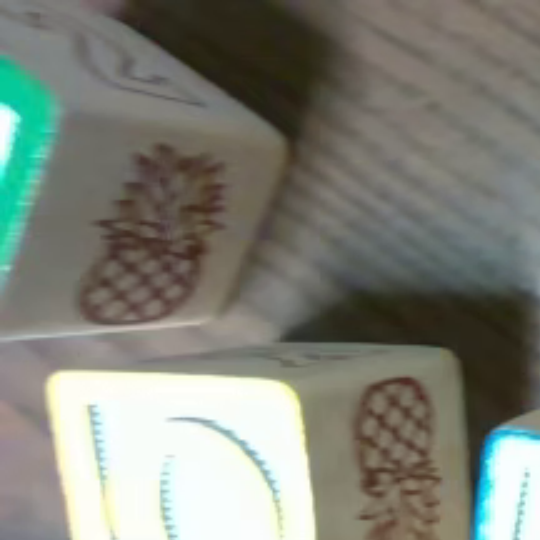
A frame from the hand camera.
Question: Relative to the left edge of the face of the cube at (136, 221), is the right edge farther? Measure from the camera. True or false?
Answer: True

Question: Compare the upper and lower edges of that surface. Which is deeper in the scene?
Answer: Lower

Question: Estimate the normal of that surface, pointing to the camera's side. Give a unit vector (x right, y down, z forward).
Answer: (0.66, 0.50, -0.56)

